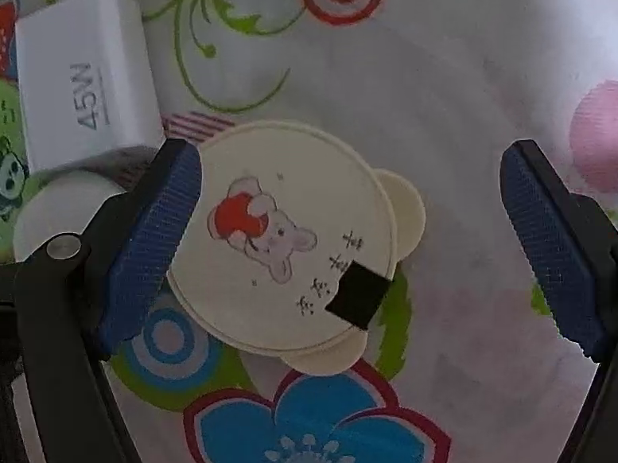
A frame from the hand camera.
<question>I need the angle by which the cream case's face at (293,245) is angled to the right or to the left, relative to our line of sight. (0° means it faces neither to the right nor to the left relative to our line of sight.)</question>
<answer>To the left by 10 degrees.</answer>
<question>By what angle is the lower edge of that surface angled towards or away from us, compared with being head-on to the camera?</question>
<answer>Away from us by 6 degrees.</answer>
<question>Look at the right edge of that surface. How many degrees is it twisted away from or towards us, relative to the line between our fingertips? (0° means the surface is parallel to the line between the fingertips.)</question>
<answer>Towards us by 4 degrees.</answer>
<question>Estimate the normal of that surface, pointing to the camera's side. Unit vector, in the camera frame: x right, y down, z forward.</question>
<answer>[-0.15, 0.07, -0.99]</answer>
